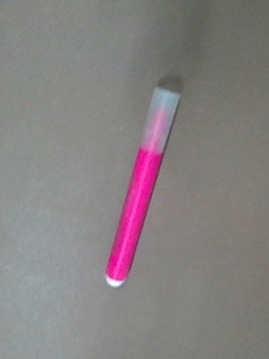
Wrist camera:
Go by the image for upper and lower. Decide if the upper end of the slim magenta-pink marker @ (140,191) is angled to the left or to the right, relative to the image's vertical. to the right
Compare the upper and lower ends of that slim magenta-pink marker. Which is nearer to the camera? the upper end
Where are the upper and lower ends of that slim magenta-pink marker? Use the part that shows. (169,88) and (113,286)
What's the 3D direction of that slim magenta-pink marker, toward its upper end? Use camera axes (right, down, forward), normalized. [0.27, -0.93, -0.25]
